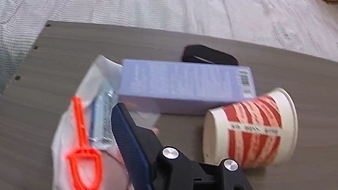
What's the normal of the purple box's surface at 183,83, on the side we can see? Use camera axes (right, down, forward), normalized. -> x=0.17, y=-0.49, z=-0.86
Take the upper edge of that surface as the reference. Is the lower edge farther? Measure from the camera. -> No
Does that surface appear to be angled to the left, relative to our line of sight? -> No
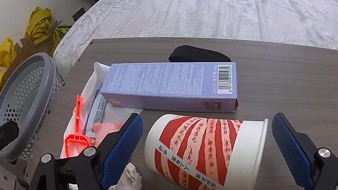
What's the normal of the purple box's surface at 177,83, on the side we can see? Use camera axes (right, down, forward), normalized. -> x=-0.26, y=-0.50, z=-0.83
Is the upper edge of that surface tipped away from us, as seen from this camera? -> Yes
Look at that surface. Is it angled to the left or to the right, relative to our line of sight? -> Left
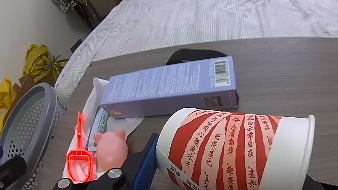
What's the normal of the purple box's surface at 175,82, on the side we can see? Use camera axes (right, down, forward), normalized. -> x=-0.36, y=-0.57, z=-0.74
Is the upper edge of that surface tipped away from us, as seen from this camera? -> Yes
